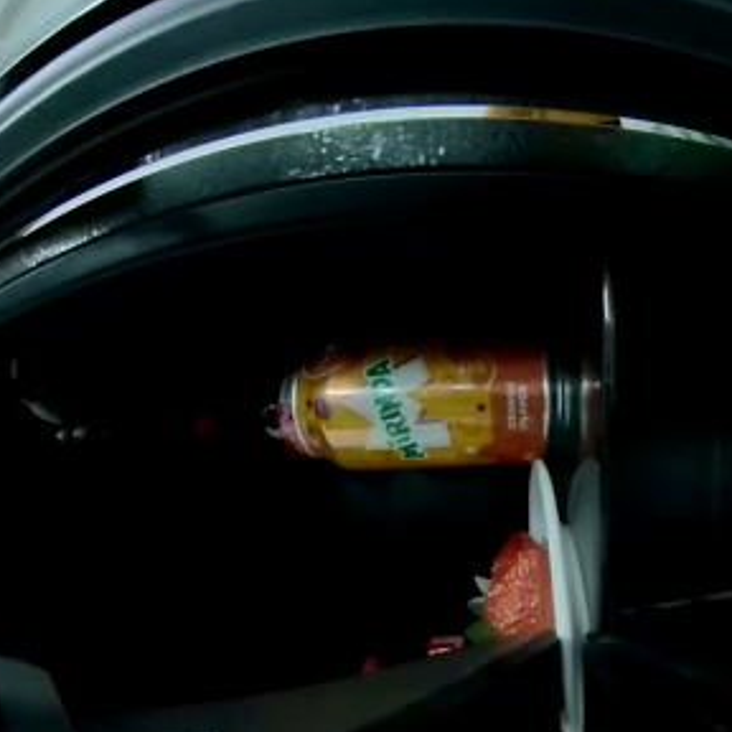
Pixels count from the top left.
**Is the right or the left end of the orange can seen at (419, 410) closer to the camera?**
Right.

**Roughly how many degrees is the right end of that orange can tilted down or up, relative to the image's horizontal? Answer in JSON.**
{"direction": "up", "degrees": 2}

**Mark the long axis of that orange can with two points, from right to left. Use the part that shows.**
(553, 407) and (274, 416)

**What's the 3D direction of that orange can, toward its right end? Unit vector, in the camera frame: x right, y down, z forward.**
x=0.93, y=-0.05, z=-0.36

